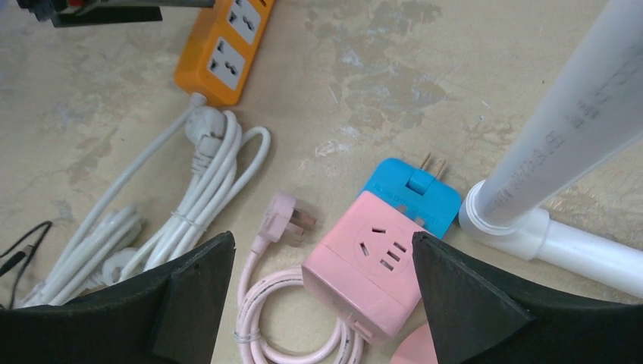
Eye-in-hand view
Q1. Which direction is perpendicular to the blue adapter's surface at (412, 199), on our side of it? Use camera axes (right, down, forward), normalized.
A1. x=-0.26, y=-0.30, z=-0.92

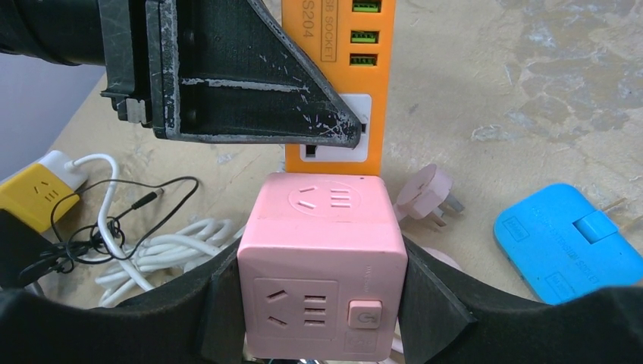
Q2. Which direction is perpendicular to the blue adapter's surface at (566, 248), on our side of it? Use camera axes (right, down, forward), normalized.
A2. x=-0.41, y=-0.34, z=-0.85

